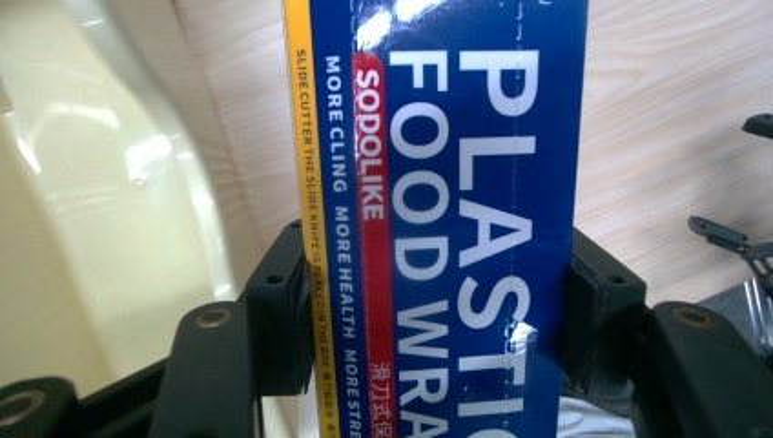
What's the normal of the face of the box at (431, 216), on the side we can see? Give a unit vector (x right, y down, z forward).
[0.05, 0.23, -0.97]

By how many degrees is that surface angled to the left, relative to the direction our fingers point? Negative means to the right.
-3

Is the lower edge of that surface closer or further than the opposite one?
Further.

